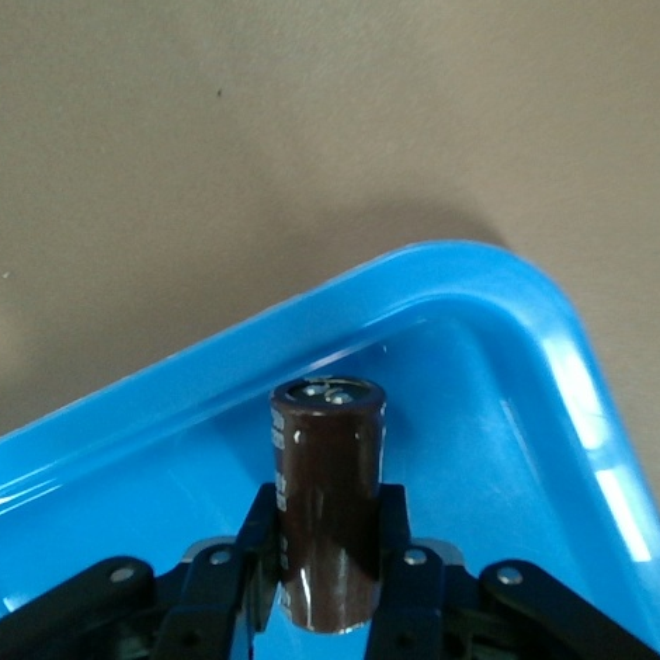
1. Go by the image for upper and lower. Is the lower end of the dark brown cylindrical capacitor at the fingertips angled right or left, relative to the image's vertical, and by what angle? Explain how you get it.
Ends: lower (329, 632); upper (327, 378)
Result: 0 degrees
